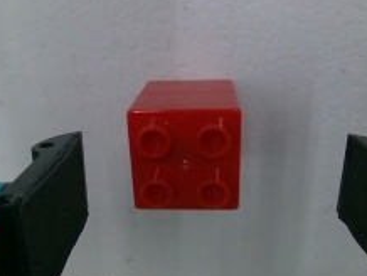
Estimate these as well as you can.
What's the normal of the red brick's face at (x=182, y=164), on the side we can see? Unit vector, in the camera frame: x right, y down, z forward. [-0.04, 0.32, -0.94]
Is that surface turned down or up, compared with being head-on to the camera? down
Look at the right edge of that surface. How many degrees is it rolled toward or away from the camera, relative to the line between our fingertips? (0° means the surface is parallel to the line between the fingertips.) toward by 3 degrees
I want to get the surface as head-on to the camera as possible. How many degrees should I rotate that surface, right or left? turn it right by 3 degrees
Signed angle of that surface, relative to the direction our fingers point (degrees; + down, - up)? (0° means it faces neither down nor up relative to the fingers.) 1
